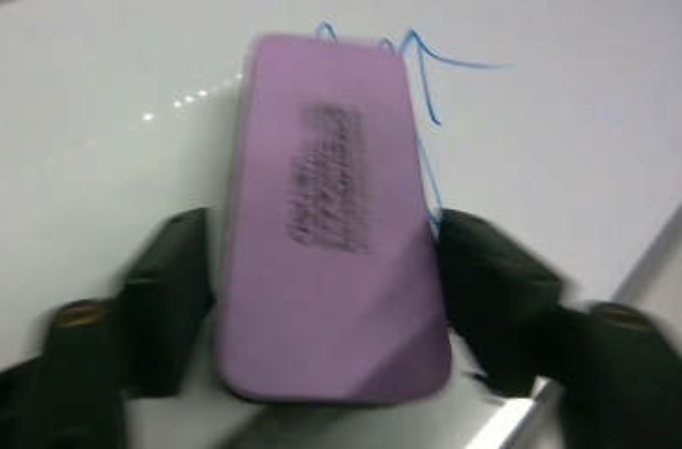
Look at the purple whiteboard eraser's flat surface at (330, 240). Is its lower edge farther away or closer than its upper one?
Closer.
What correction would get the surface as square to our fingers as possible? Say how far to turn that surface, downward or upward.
Turn it down by 43°.
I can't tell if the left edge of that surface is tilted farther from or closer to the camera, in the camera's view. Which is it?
Closer.
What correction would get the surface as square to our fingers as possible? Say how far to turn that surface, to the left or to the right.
Turn it left by 10°.
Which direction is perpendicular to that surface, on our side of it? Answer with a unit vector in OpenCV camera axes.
[0.25, -0.41, -0.88]
